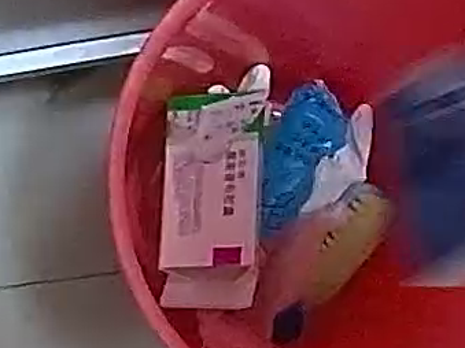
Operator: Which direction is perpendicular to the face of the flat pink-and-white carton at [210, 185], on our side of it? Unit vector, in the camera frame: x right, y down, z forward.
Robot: [0.18, -0.12, -0.98]
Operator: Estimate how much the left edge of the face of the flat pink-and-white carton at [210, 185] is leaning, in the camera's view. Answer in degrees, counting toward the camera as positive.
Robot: 9
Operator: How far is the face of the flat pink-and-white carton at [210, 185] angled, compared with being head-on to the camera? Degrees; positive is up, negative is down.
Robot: 6
